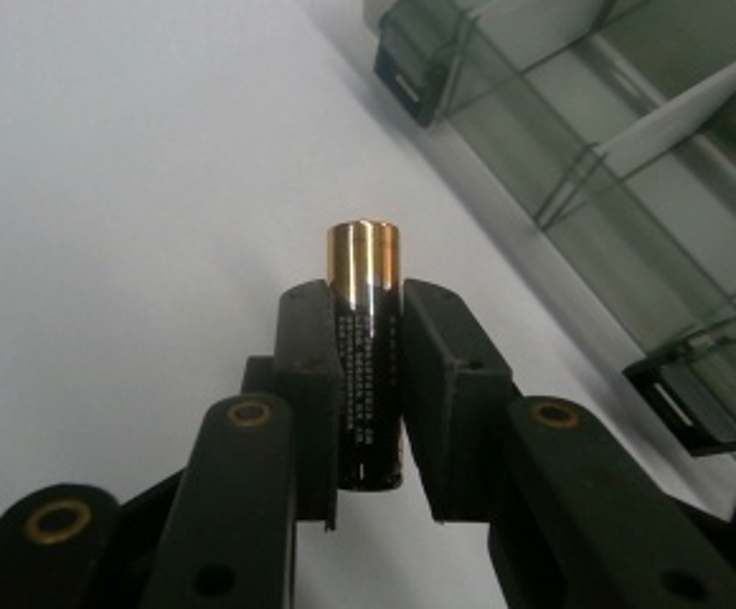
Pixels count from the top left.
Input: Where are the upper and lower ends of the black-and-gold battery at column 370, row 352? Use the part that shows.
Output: column 362, row 221 and column 377, row 488
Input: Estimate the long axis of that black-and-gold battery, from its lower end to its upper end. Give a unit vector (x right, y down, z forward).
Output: x=-0.05, y=-0.99, z=0.15
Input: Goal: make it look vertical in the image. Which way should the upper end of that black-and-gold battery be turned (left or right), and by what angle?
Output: Turn it 3° right.
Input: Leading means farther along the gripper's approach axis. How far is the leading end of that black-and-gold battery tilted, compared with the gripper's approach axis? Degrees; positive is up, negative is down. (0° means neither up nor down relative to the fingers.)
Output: 64
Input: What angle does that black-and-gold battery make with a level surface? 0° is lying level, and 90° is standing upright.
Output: 9°.
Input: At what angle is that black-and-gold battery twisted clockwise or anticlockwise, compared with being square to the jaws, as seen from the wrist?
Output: 3° anticlockwise.
